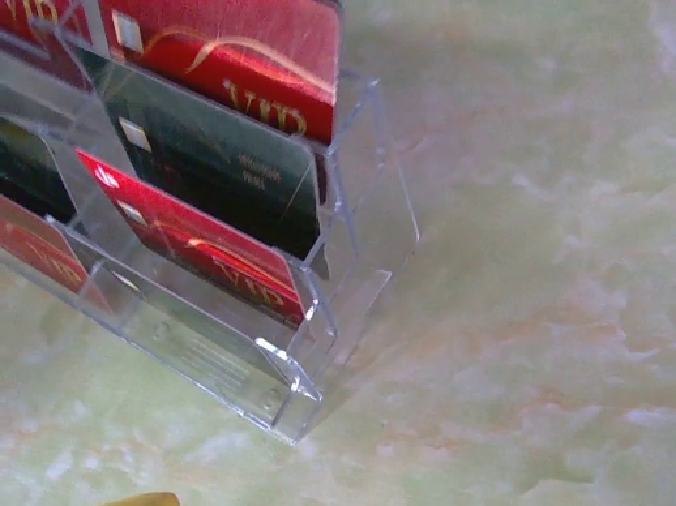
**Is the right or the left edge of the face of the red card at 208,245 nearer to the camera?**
Right.

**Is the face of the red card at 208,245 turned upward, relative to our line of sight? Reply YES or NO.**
NO

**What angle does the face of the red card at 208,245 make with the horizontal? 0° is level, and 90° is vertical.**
77°.

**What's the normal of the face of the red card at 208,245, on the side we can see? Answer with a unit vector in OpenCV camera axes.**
[-0.54, 0.74, -0.40]

